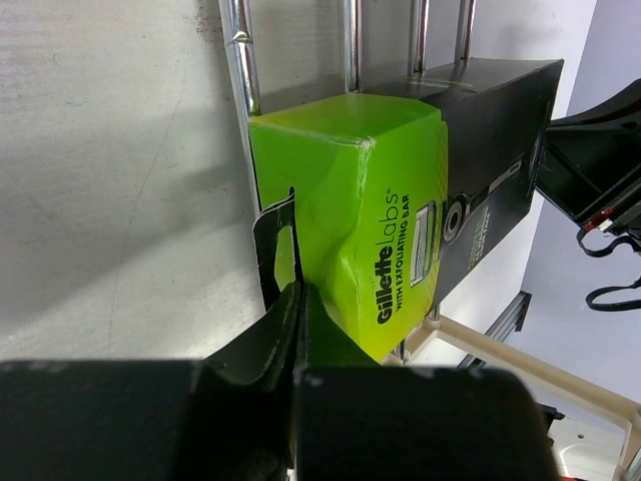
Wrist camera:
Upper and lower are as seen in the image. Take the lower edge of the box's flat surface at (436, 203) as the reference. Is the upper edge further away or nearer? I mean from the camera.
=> Nearer
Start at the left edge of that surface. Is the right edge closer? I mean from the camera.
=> No
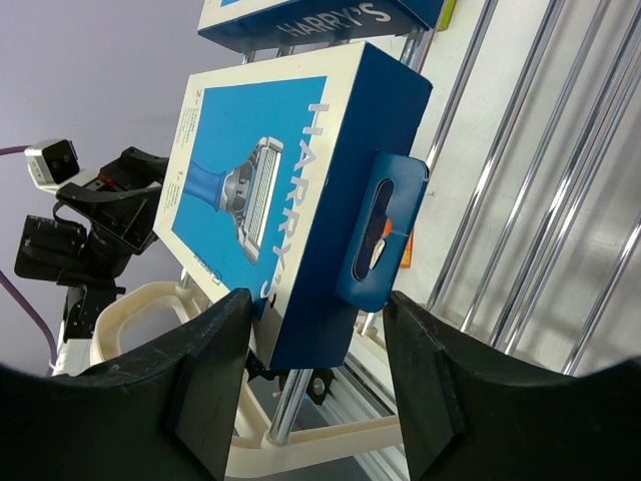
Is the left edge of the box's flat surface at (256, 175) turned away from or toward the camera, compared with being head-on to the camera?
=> Away
